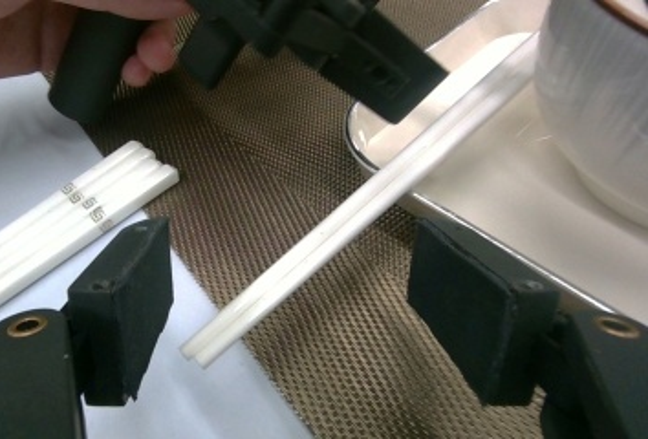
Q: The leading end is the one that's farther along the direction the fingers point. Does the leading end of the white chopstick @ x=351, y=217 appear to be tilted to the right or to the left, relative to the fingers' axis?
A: To the right
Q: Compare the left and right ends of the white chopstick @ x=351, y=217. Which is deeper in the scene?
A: The right end
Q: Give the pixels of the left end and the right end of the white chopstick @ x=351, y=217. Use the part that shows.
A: x=189, y=360 and x=547, y=44
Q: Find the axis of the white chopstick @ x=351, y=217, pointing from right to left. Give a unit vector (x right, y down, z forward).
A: x=-0.68, y=0.59, z=-0.43
